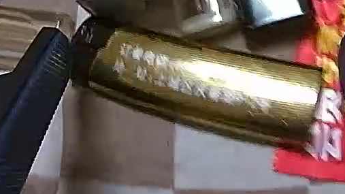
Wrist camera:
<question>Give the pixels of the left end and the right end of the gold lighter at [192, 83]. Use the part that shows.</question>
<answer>[72, 42] and [315, 115]</answer>
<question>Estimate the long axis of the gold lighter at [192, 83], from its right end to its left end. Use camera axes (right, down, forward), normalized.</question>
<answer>x=-0.89, y=-0.30, z=0.34</answer>
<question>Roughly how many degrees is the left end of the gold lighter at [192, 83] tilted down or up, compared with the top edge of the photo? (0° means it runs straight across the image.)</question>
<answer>17 deg up</answer>
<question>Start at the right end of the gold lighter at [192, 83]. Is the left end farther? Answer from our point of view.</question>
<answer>yes</answer>
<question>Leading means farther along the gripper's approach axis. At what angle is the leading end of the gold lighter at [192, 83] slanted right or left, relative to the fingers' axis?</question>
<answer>67 deg left</answer>
